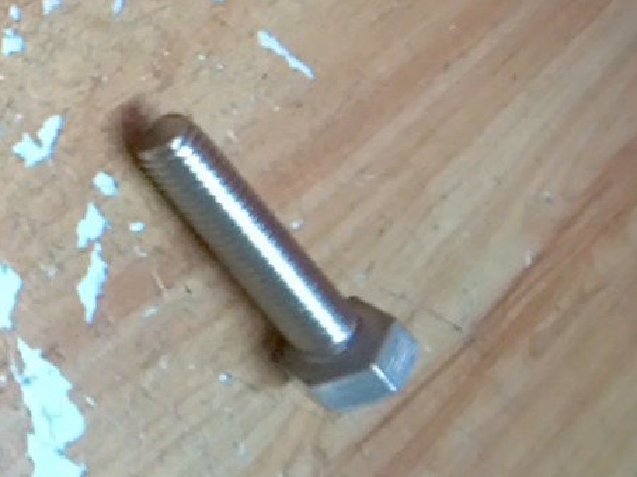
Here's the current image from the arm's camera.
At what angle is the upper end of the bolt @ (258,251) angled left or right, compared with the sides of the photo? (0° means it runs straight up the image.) left by 40 degrees
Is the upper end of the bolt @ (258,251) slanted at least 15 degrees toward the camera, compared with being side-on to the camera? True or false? true
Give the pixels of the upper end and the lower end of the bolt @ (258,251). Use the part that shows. (152,122) and (381,400)
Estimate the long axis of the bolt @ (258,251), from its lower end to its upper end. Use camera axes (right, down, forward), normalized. x=-0.49, y=-0.71, z=-0.50
